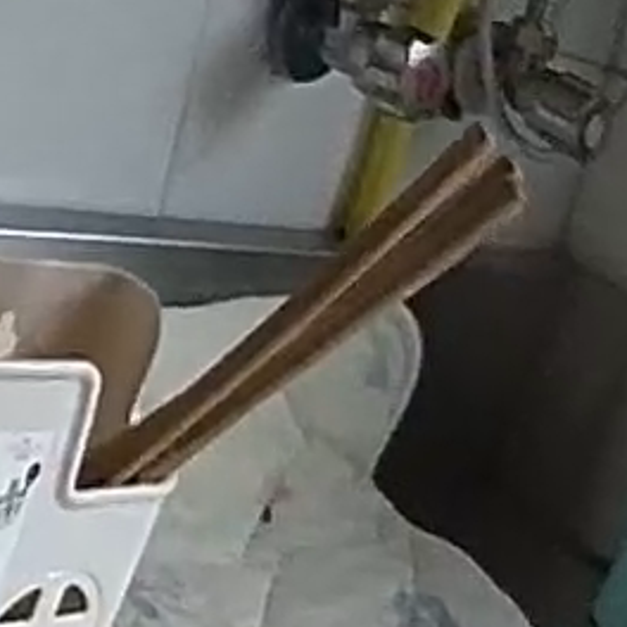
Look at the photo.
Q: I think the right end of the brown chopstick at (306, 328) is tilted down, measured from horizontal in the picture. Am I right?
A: No
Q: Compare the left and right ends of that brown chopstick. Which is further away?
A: Left
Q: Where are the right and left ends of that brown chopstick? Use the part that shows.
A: (510, 157) and (90, 491)
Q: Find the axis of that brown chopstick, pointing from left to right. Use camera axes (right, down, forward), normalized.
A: x=0.78, y=-0.57, z=-0.24
